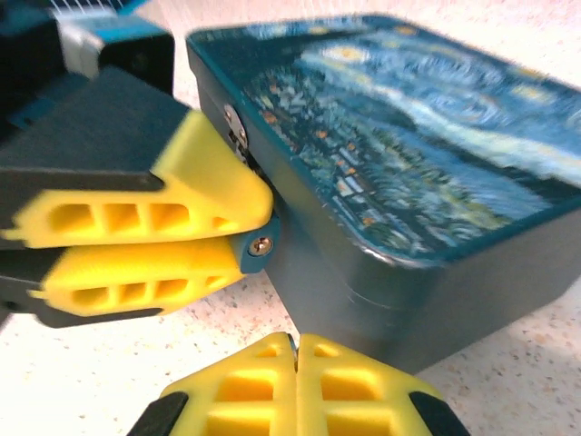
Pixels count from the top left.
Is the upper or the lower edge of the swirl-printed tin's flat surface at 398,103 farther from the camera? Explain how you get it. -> Normal (right, down, forward): (0.06, -0.67, -0.74)
Result: the upper edge
